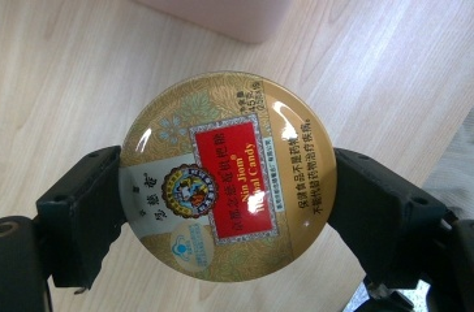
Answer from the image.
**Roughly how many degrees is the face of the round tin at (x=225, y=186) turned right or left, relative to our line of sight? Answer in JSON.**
{"direction": "right", "degrees": 4}

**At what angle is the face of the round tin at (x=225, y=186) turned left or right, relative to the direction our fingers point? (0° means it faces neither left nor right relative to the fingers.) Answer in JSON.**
{"direction": "left", "degrees": 2}

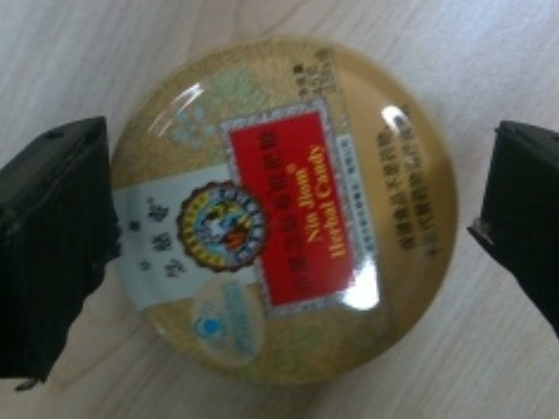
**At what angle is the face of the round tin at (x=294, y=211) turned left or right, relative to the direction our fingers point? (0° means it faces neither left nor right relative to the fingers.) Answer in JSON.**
{"direction": "left", "degrees": 3}

